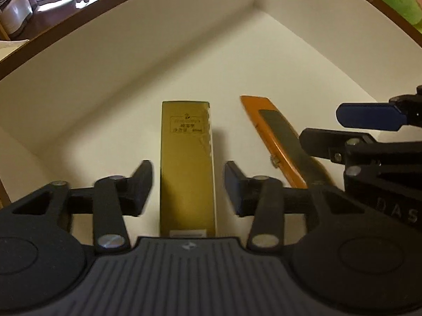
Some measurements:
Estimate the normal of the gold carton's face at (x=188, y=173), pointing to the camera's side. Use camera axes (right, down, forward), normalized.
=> x=0.10, y=-0.32, z=-0.94
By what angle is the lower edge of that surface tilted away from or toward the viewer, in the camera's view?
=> Toward the viewer by 15°
